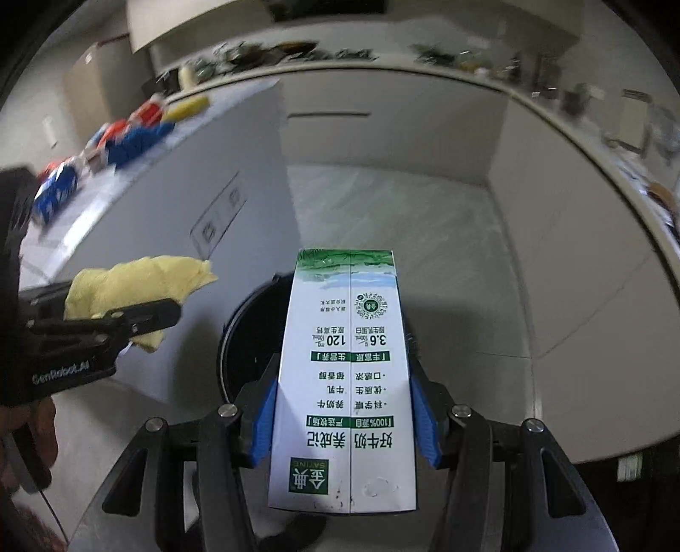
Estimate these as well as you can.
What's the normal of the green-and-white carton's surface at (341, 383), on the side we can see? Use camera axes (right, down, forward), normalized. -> [-0.05, -0.67, -0.74]
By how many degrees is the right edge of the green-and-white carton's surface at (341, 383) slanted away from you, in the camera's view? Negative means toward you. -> -2
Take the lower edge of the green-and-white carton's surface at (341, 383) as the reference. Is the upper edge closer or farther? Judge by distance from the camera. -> Farther
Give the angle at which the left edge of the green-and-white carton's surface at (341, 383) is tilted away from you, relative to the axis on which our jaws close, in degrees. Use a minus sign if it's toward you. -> 2
